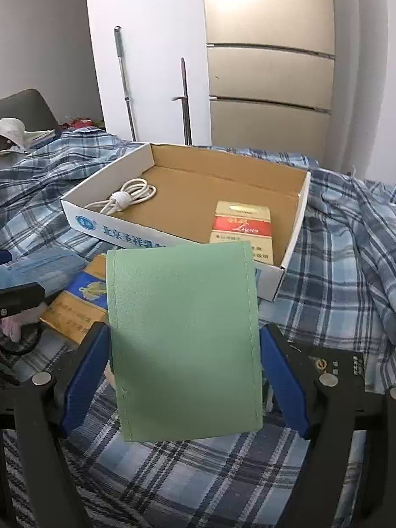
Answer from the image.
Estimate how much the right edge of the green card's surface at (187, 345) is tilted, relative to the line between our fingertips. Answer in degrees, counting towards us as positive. 0
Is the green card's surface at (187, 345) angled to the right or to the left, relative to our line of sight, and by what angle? right by 2 degrees
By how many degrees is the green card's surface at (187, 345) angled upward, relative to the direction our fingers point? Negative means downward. 28
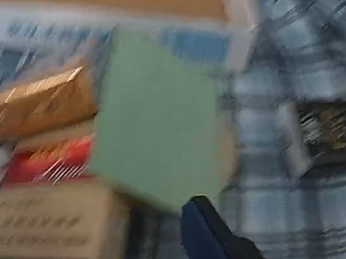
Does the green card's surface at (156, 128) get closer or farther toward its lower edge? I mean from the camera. closer
